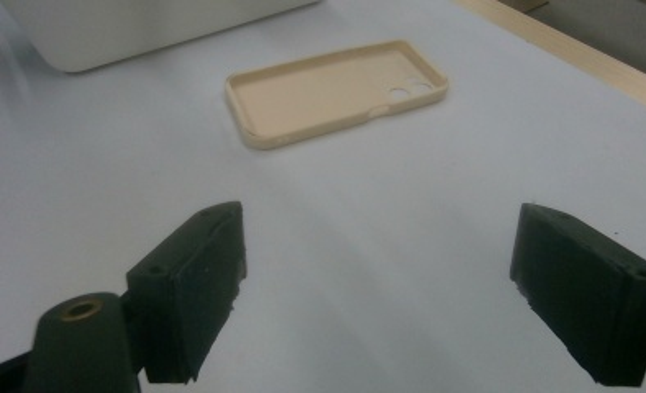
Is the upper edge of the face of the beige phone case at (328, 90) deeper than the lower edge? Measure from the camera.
yes
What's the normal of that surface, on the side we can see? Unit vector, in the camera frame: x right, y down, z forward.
x=0.00, y=-0.59, z=-0.81
